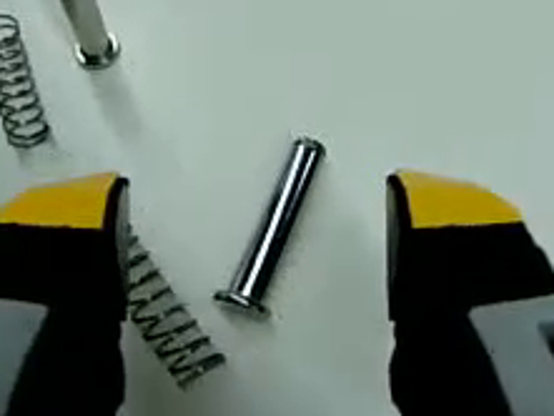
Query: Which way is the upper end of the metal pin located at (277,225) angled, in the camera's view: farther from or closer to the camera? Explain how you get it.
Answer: Ends: upper (312,139); lower (239,308)
Axis, lower to upper (right, down, forward): [0.35, -0.87, 0.34]
Result: Farther.
